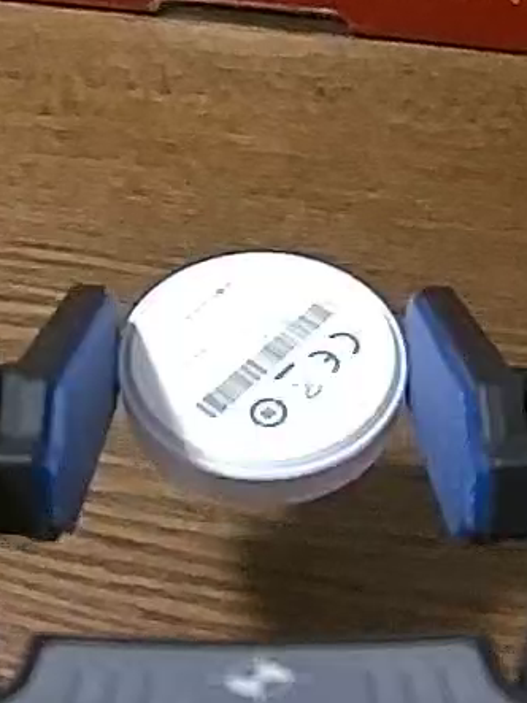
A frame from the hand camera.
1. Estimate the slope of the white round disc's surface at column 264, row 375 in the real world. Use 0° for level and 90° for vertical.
5 degrees
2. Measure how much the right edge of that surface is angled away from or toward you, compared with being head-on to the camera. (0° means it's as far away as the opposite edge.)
1 degree away
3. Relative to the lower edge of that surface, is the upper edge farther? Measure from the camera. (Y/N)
Y
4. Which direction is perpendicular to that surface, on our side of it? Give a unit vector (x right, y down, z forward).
[0.01, -0.68, -0.74]
